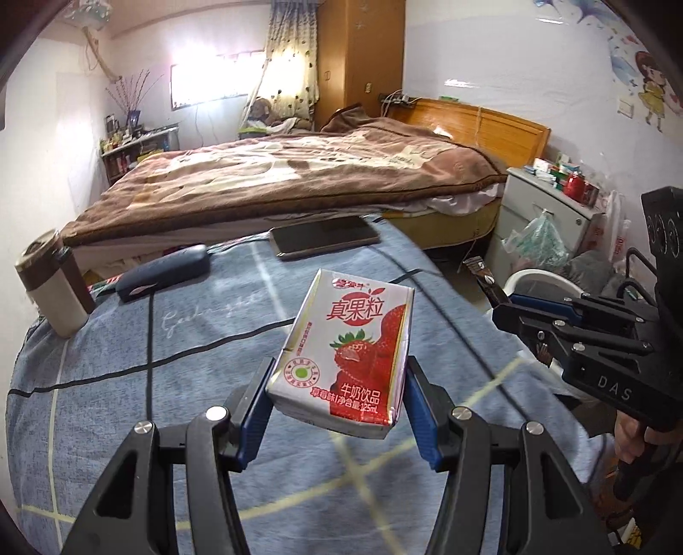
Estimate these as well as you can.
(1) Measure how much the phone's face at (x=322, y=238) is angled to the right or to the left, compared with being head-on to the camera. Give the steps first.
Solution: Normal (right, down, forward): x=0.08, y=-0.75, z=-0.66
Result: to the right by 4°
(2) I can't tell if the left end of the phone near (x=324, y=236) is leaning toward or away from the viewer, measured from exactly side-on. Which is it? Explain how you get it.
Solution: Ends: left (x=270, y=246); right (x=378, y=228)
Axis, right to left (right, down, forward): x=-0.92, y=0.20, z=-0.34
Result: toward the viewer
